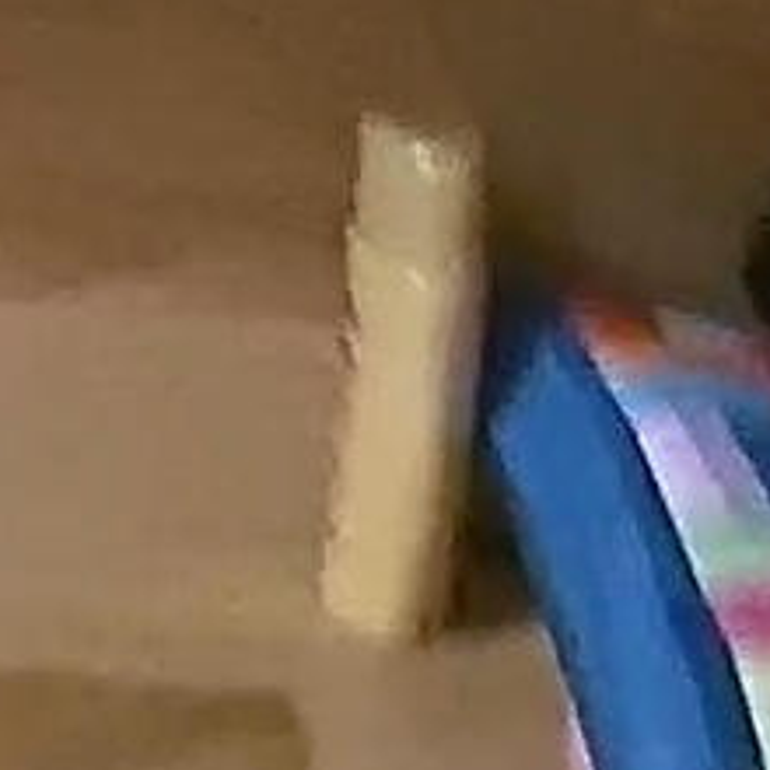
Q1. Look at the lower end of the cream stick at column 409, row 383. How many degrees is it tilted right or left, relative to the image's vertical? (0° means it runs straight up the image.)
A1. Left by 4 degrees

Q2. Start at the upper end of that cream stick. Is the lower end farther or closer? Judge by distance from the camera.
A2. Farther

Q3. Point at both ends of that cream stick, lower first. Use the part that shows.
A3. column 385, row 646 and column 422, row 120

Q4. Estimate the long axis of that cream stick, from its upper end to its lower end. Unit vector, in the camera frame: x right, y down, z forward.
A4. x=-0.09, y=0.92, z=0.39

